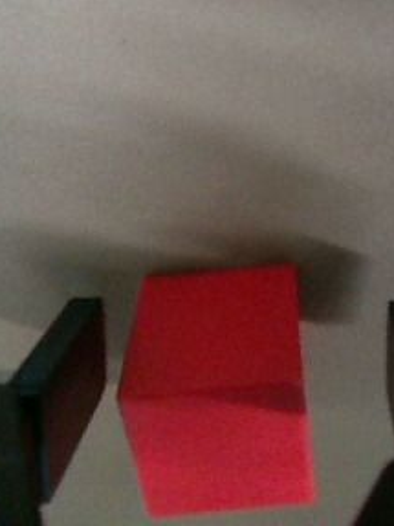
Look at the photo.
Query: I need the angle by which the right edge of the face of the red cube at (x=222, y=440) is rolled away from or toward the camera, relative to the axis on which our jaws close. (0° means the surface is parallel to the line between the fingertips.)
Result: Away from the camera by 4 degrees
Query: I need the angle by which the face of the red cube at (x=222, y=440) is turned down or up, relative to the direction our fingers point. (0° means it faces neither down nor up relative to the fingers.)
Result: Down by 16 degrees
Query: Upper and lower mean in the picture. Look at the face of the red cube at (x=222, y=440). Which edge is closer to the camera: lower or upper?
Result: The upper edge
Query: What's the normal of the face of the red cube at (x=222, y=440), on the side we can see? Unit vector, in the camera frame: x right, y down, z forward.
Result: (-0.04, 0.56, -0.83)
